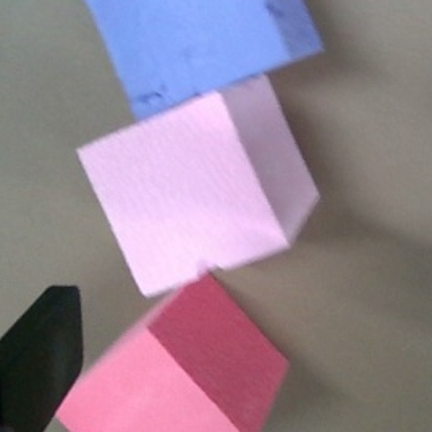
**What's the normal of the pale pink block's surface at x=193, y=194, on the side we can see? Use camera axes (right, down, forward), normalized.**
[-0.32, 0.31, -0.90]

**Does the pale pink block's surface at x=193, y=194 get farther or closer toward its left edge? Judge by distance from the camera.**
farther

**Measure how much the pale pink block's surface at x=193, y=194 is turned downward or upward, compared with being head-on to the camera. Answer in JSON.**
{"direction": "down", "degrees": 18}

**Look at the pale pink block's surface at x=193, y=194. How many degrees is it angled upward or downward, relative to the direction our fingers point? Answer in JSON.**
{"direction": "down", "degrees": 2}

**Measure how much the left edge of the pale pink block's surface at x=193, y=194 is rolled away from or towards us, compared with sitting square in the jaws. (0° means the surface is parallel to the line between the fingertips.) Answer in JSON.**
{"direction": "away", "degrees": 11}

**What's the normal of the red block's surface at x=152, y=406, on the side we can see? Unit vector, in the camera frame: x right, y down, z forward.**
[-0.33, 0.29, -0.90]

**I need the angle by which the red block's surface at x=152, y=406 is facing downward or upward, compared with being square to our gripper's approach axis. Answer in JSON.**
{"direction": "down", "degrees": 1}

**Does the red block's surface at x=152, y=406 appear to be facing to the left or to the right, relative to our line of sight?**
left

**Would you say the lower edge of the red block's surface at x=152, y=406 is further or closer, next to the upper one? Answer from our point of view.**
further

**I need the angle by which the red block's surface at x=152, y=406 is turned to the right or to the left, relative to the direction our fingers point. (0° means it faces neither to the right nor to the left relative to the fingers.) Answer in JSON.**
{"direction": "left", "degrees": 11}

